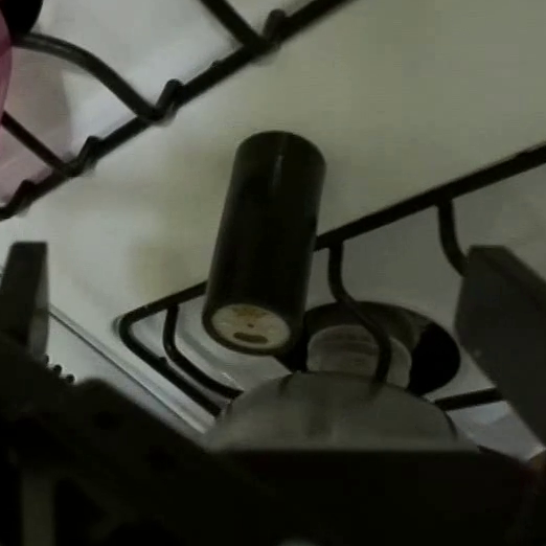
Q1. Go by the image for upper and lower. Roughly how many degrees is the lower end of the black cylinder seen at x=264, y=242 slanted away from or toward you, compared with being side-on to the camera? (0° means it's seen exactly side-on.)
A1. Toward me by 37°.

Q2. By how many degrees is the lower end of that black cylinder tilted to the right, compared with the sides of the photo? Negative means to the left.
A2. -10

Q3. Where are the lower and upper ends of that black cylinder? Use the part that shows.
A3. x=246, y=353 and x=283, y=131

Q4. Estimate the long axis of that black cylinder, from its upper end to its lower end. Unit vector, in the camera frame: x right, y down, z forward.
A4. (-0.13, 0.81, -0.57)

